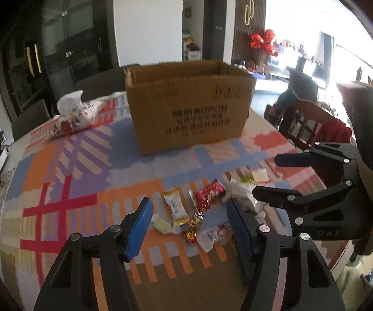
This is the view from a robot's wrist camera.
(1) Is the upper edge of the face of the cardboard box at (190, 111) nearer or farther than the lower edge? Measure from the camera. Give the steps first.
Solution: Normal (right, down, forward): (0.29, 0.72, -0.63)
Result: nearer
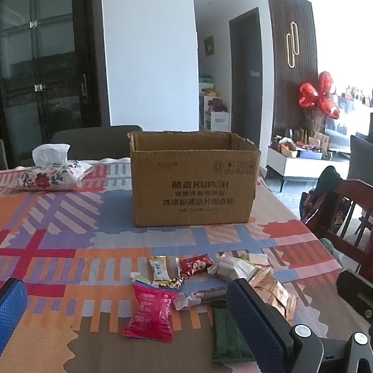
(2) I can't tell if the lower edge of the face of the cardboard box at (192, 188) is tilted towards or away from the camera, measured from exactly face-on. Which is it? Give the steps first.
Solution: Normal (right, down, forward): (0.17, 0.44, -0.88)
Result: away from the camera
